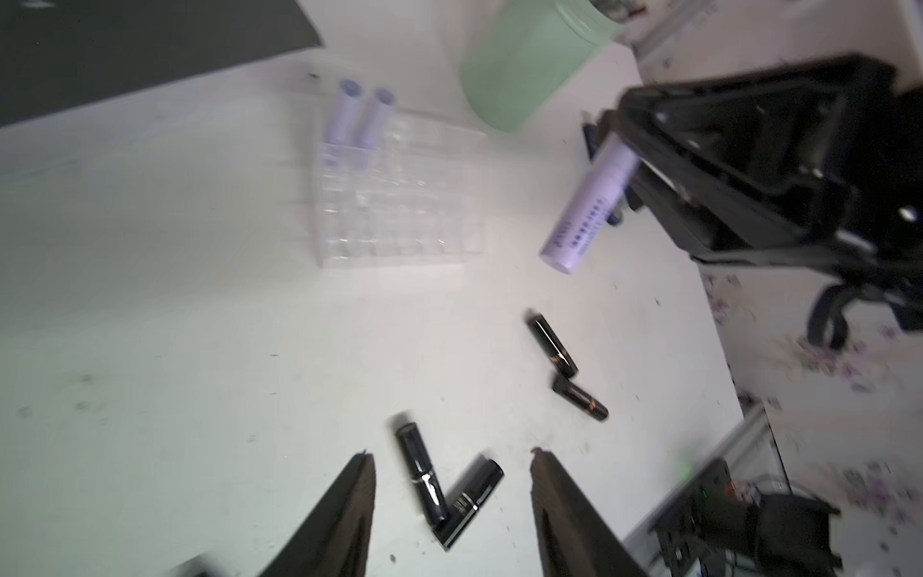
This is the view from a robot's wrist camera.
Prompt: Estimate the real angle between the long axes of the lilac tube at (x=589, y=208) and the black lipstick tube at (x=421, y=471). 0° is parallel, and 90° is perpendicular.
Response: 55°

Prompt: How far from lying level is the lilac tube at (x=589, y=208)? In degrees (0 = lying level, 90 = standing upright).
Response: 23°

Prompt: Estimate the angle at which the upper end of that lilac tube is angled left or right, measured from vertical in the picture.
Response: right by 30°

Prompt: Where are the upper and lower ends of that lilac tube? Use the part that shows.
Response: (x=628, y=139) and (x=554, y=268)

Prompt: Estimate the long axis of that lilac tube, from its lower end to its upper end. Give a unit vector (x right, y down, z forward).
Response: x=0.53, y=-0.84, z=0.05

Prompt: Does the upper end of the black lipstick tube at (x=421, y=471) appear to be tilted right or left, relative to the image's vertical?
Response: left

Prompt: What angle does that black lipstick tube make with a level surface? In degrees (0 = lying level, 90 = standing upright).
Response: 1°

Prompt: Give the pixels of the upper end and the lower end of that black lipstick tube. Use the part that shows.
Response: (x=403, y=425) and (x=441, y=523)

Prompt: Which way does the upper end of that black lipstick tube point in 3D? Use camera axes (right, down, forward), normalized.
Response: x=-0.38, y=-0.92, z=0.01

